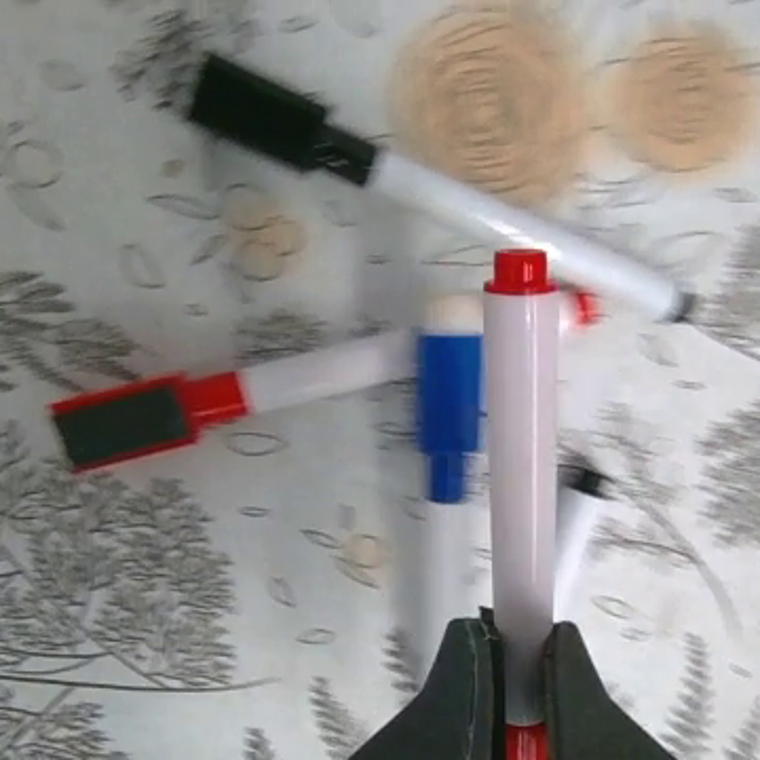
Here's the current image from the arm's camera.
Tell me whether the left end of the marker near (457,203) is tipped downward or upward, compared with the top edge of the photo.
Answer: upward
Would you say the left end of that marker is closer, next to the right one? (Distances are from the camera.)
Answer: yes
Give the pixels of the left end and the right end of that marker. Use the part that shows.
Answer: (195,87) and (692,307)
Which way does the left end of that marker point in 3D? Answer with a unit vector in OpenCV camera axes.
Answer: x=-0.93, y=-0.33, z=-0.16
